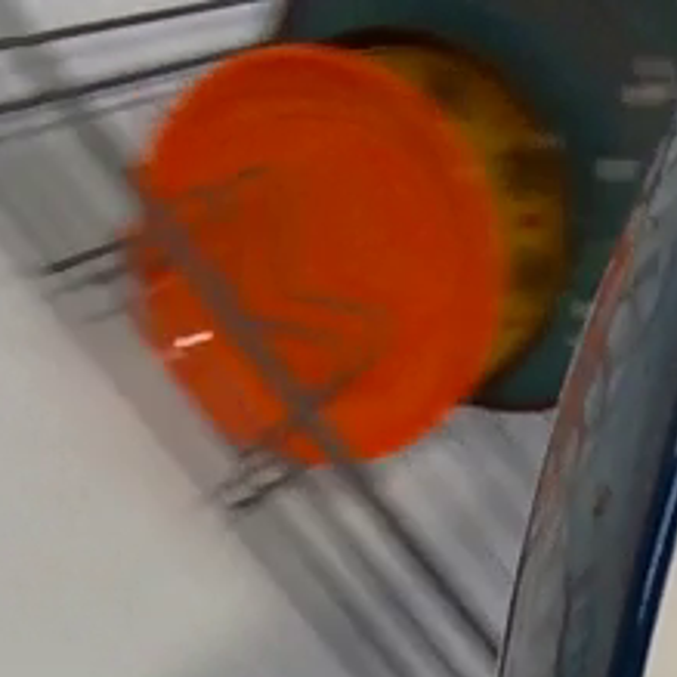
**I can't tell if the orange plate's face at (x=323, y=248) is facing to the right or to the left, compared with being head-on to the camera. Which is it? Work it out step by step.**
Normal (right, down, forward): [-0.38, 0.10, -0.92]
Result: Left

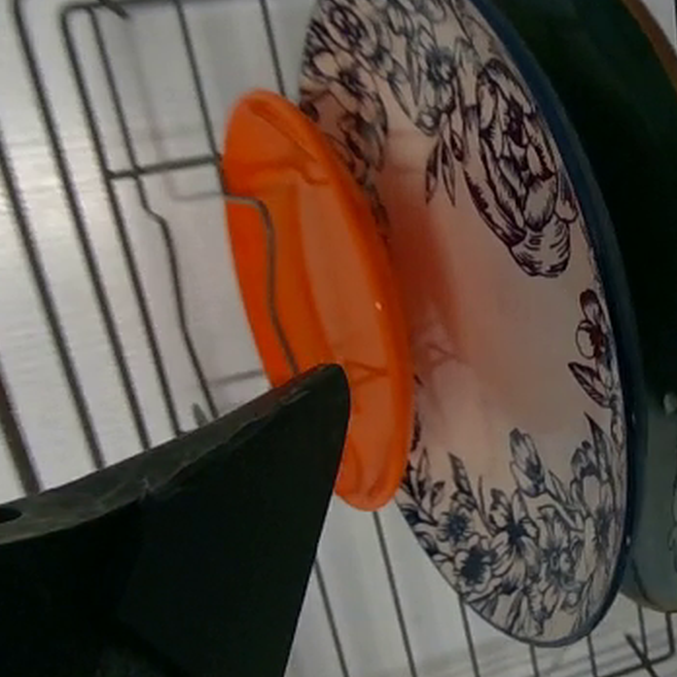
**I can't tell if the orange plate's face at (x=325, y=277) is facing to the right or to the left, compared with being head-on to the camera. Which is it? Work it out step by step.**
Normal (right, down, forward): [-0.90, 0.27, -0.35]
Result: Left

